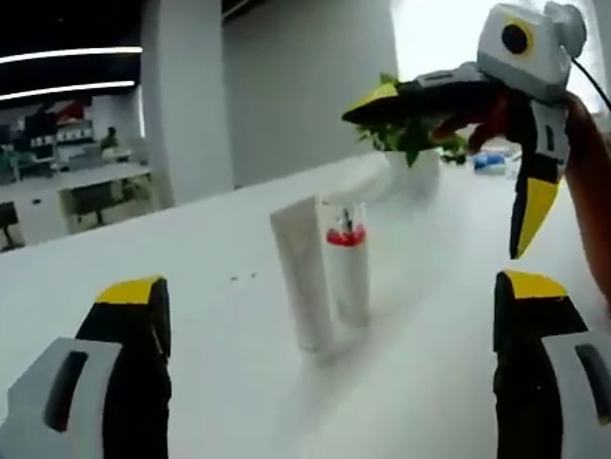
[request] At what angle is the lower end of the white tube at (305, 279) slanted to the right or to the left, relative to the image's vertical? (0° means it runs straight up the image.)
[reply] 11° to the right
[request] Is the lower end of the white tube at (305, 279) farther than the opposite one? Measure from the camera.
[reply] Yes
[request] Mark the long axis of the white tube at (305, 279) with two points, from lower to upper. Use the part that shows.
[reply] (321, 356) and (291, 200)
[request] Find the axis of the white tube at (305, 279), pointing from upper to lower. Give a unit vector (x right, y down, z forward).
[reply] x=0.14, y=0.92, z=0.37
